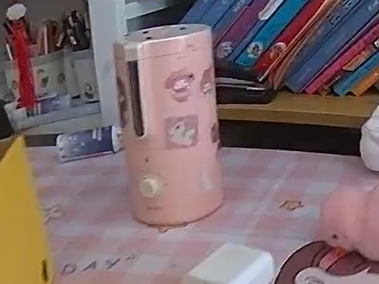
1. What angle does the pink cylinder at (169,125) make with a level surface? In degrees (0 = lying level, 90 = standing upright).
88 degrees
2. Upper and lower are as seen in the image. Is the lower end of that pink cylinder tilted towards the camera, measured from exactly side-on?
no
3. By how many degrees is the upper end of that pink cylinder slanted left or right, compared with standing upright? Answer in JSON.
{"direction": "right", "degrees": 1}
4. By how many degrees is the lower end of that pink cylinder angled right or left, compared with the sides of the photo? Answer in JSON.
{"direction": "right", "degrees": 4}
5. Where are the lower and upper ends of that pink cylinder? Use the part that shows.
(178,225) and (164,27)
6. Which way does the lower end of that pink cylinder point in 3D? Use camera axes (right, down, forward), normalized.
[0.09, 0.95, 0.30]
